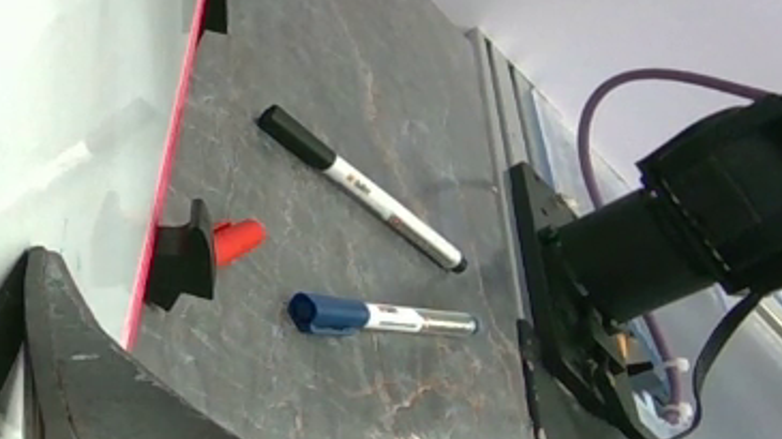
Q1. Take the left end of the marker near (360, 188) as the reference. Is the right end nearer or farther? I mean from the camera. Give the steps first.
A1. Ends: right (465, 269); left (263, 112)
Axis, left to right (right, down, forward): x=0.60, y=0.50, z=0.63
Result: Farther.

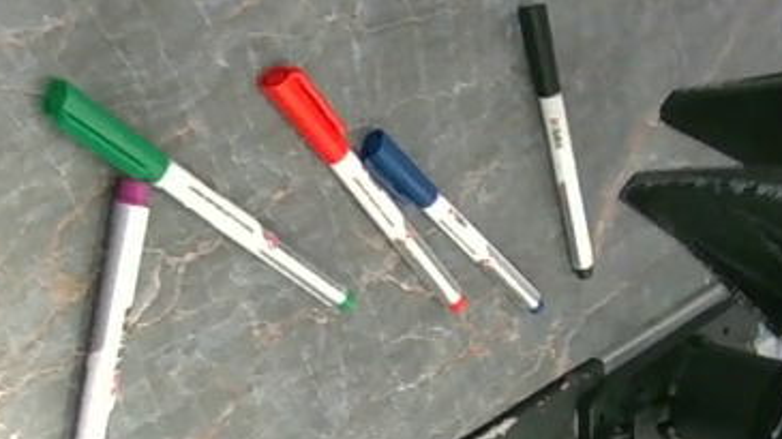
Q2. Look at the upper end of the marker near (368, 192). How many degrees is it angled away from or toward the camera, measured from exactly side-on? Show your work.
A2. Ends: upper (272, 67); lower (459, 312)
Axis, lower to upper (right, down, forward): x=-0.47, y=-0.61, z=-0.65
Result: 39 degrees toward.

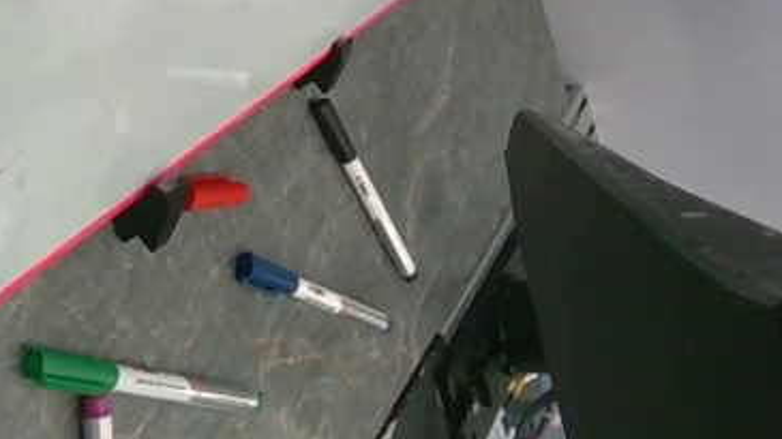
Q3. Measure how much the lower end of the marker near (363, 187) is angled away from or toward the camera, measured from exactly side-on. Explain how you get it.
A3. Ends: lower (413, 280); upper (315, 98)
Axis, upper to lower (right, down, forward): x=0.36, y=0.68, z=0.64
Result: 38 degrees away.

